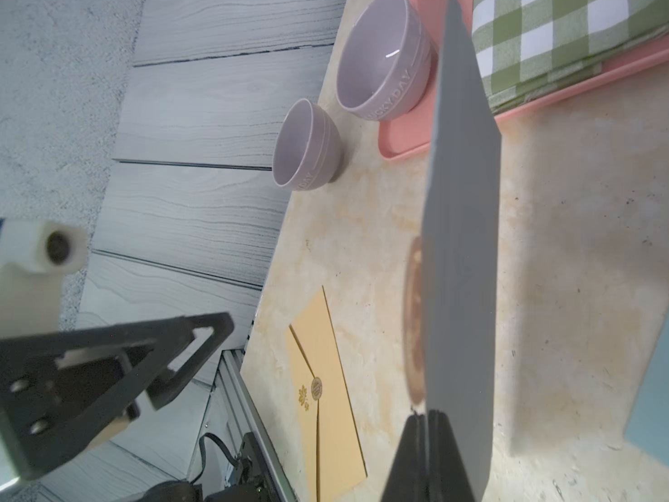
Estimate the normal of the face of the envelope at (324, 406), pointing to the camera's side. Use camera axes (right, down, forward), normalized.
(-0.85, -0.16, -0.51)
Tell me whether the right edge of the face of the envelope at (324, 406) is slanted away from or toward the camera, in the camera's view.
toward
